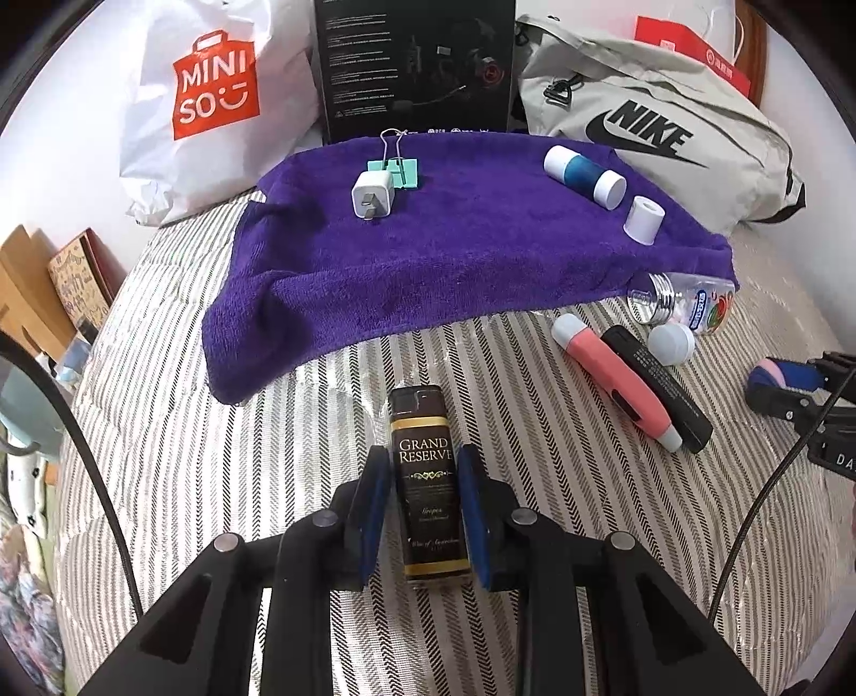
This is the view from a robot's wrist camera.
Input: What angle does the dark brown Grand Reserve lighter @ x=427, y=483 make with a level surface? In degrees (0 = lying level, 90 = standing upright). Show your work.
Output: Ends: upper x=415, y=385; lower x=439, y=579
Axis, lower to upper (right, down, forward): [-0.12, -0.82, 0.57]
Up: [-0.02, -0.59, -0.81]
Result: 2 degrees
